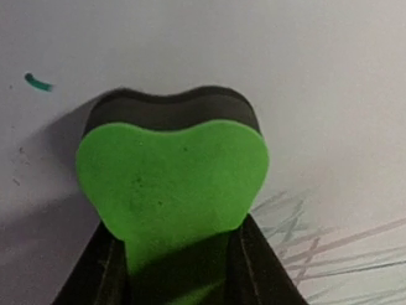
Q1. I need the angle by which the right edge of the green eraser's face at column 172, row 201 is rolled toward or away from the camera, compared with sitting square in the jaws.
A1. 1° toward the camera

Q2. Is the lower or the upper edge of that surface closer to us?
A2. the upper edge

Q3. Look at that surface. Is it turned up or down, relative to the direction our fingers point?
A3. up

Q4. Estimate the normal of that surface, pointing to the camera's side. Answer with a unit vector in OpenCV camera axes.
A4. [0.04, 0.37, -0.93]

